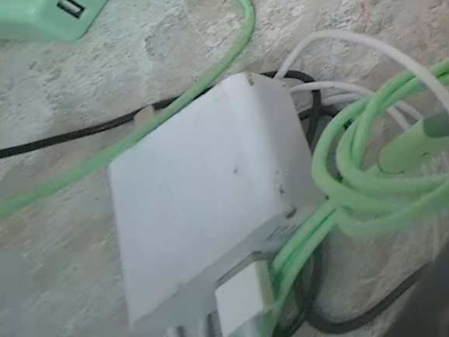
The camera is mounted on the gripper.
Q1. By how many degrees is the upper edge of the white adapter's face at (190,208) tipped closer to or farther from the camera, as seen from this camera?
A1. 3° farther

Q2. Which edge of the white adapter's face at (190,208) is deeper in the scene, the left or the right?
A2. left

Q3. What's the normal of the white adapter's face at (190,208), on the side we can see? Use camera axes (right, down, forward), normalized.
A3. [-0.66, -0.08, -0.75]

